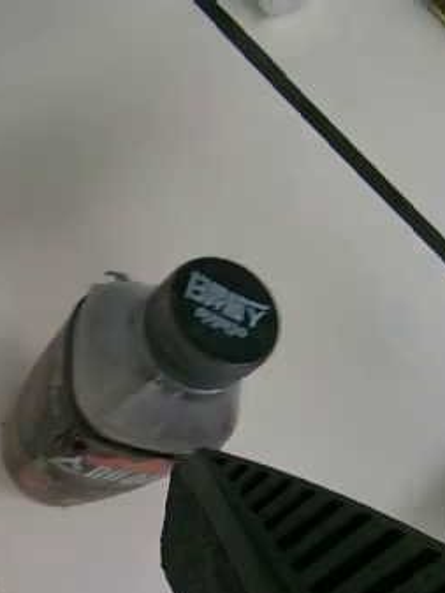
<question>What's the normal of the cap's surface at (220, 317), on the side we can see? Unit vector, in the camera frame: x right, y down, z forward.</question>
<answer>(0.46, -0.45, -0.77)</answer>
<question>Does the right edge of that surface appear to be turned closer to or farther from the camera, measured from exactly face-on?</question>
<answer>Farther from the camera</answer>
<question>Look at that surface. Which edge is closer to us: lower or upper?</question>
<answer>The lower edge</answer>
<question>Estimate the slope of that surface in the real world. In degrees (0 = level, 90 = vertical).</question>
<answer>3 deg</answer>
